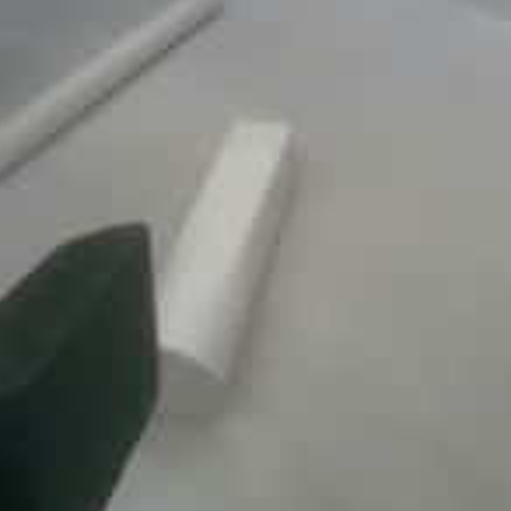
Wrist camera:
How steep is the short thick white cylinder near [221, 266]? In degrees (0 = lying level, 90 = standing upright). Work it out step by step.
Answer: Ends: lower [172, 418]; upper [269, 121]
Axis, upper to lower (right, down, forward): (-0.20, 0.71, -0.68)
Up: (-0.10, -0.67, -0.73)
Result: 2°.
